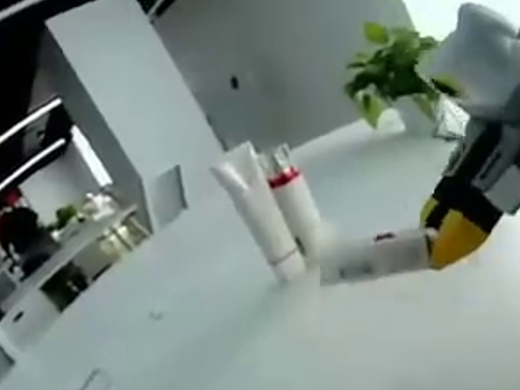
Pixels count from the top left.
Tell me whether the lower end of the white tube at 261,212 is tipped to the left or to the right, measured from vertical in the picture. To the right
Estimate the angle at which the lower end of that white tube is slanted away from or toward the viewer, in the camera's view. 14 deg away from the viewer
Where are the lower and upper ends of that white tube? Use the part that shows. 293,276 and 228,151
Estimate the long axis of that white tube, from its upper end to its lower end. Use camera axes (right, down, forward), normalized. (0.43, 0.88, 0.20)
